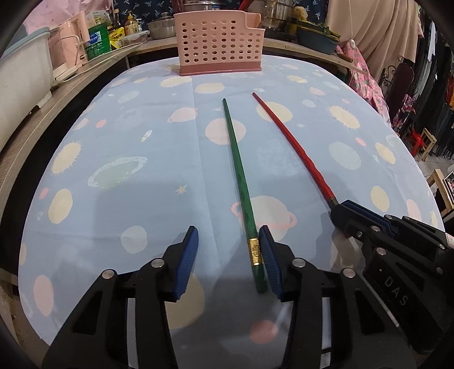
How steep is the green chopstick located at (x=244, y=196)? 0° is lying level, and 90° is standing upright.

0 degrees

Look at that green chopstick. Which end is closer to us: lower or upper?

the lower end

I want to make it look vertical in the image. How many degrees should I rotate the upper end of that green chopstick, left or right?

turn it 11 degrees right

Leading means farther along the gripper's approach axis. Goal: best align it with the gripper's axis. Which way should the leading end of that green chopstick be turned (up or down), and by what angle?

turn it 40 degrees down

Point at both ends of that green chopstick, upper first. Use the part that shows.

(x=223, y=98) and (x=261, y=293)

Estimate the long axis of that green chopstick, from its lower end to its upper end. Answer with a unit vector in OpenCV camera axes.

(-0.11, -0.82, 0.56)

